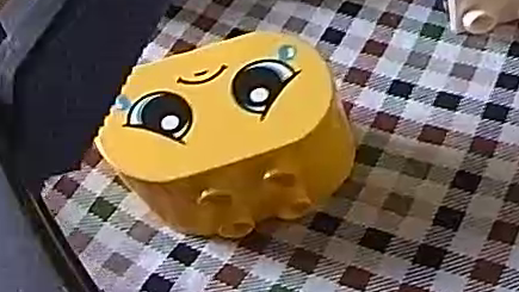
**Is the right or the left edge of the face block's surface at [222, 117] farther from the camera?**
left

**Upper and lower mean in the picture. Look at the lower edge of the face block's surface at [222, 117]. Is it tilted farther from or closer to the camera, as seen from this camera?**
closer

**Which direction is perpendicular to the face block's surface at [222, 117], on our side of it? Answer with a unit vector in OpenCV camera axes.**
(-0.22, -0.52, -0.82)

